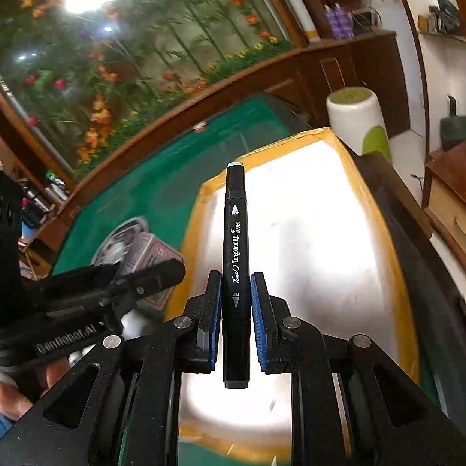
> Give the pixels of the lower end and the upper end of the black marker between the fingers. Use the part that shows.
(237, 389) and (236, 162)
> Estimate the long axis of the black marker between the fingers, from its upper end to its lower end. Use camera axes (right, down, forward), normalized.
(0.00, 0.90, -0.44)
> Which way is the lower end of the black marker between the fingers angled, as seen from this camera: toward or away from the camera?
Toward
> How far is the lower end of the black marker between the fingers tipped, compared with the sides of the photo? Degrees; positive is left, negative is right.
0
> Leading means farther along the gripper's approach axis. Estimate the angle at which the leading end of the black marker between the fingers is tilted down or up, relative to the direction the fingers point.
Up by 47 degrees
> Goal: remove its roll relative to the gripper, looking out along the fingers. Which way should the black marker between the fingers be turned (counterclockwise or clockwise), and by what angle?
0 degrees
